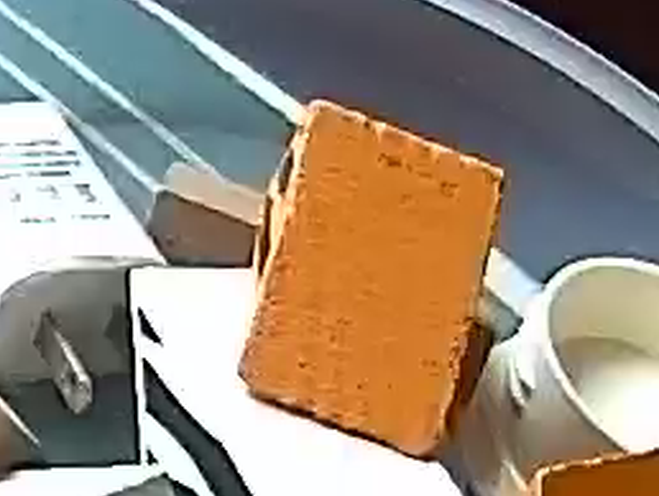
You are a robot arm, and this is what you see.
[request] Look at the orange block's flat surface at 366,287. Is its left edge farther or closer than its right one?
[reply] closer
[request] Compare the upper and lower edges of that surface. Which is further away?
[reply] upper
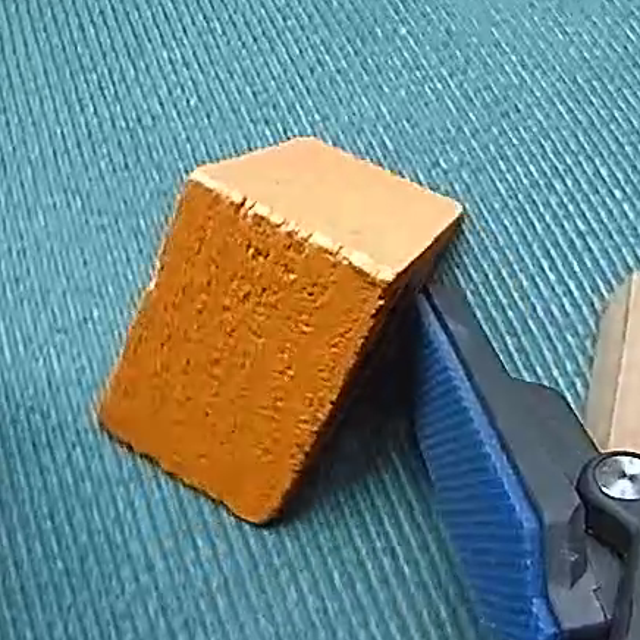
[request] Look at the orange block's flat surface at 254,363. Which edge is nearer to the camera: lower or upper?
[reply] upper
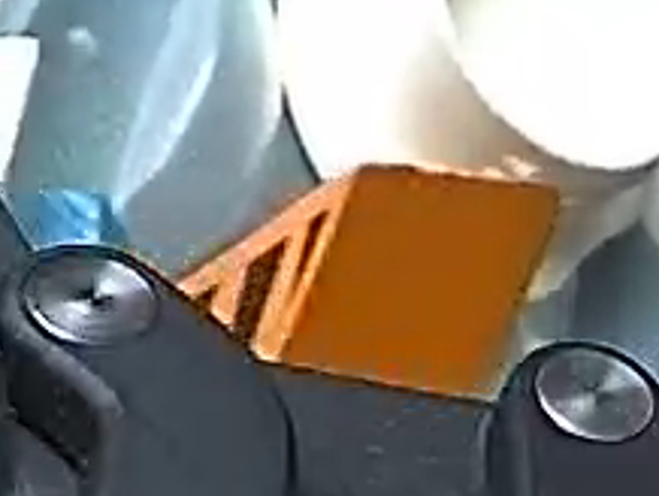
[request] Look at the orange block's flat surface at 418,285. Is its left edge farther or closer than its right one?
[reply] closer
